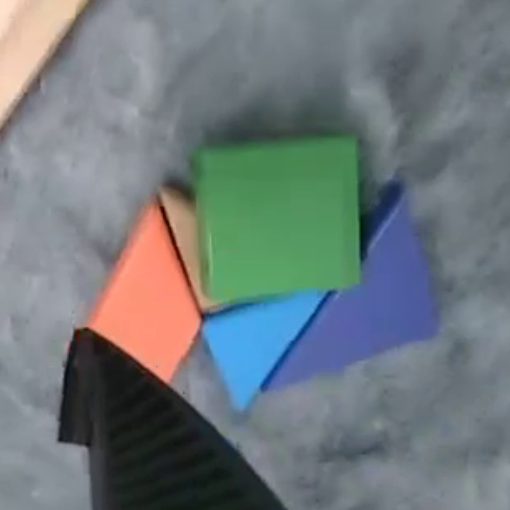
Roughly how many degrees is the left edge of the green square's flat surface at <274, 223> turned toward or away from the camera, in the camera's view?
20 deg toward the camera.
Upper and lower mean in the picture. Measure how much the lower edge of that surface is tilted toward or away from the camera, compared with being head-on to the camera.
22 deg away from the camera.
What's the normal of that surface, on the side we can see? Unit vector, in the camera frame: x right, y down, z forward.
(0.29, 0.39, -0.87)
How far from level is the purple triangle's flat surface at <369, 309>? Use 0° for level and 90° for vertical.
1 deg.
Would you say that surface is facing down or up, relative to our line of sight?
Down.
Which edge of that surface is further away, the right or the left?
The right edge.
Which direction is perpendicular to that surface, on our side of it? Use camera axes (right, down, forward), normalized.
(0.22, 0.50, -0.84)
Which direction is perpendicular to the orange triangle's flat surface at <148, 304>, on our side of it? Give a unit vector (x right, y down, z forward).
(0.24, 0.44, -0.87)
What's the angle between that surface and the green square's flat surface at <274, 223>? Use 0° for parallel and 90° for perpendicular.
4 deg.
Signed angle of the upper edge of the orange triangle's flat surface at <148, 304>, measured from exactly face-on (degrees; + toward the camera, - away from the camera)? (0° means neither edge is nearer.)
30
